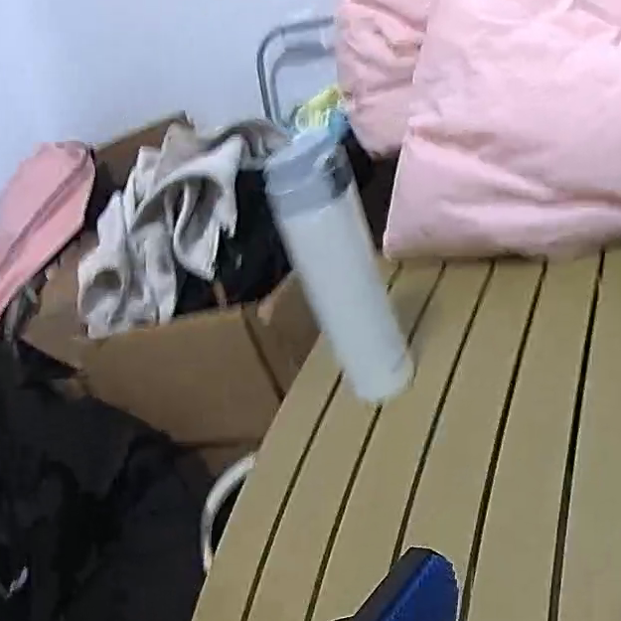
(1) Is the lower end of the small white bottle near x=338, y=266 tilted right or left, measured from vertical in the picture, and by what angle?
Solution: right by 21 deg
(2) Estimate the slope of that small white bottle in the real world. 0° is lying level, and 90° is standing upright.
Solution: 89 deg
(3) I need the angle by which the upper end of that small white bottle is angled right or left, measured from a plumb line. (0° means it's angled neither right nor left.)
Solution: 0 deg
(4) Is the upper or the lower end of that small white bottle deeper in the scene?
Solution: lower
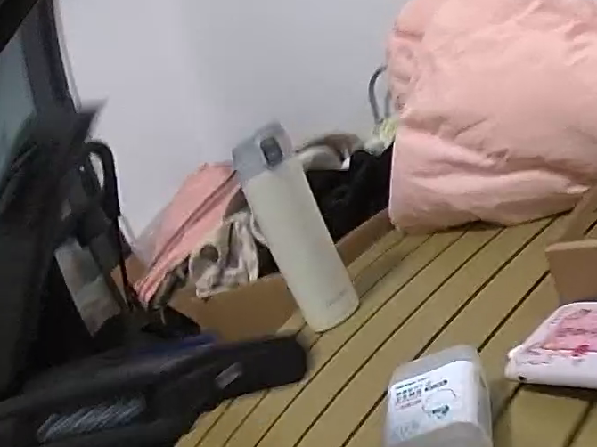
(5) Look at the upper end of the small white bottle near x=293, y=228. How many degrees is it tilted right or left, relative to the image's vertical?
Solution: left by 23 deg
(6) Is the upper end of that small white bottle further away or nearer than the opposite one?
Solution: nearer
